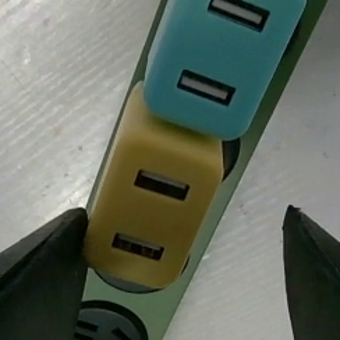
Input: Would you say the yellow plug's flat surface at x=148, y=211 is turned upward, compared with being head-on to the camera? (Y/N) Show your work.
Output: Normal (right, down, forward): x=-0.06, y=0.41, z=-0.91
Result: N
